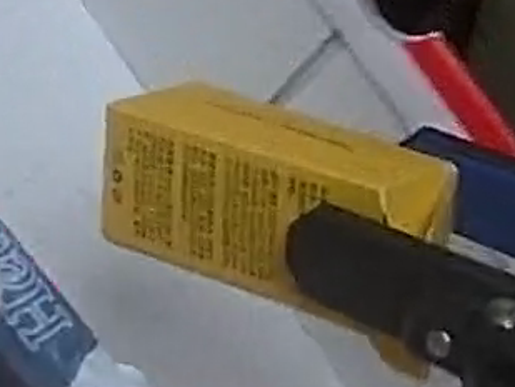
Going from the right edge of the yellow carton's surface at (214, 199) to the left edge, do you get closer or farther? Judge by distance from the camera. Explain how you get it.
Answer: Normal (right, down, forward): (-0.56, 0.33, -0.77)
Result: farther
